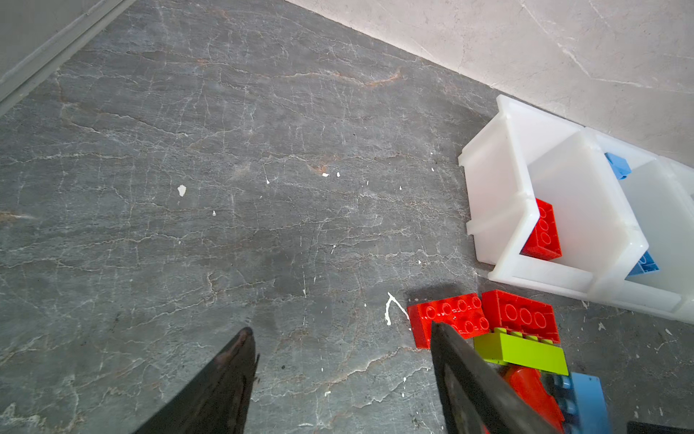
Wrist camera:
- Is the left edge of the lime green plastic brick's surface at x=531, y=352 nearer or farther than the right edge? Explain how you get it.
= Normal (right, down, forward): x=0.28, y=-0.40, z=-0.88
Result: nearer
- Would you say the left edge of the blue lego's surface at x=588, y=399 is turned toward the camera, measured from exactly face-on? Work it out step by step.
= Normal (right, down, forward): x=0.28, y=-0.37, z=-0.89
Result: yep
